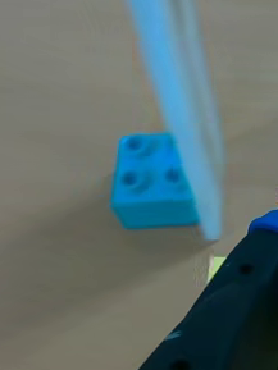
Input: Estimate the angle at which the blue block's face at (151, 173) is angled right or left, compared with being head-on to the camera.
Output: left by 14°
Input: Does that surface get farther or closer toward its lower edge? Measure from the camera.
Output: closer
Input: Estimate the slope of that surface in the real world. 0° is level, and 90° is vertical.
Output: 3°
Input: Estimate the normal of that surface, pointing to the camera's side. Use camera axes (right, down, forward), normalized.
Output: (-0.22, -0.48, -0.85)
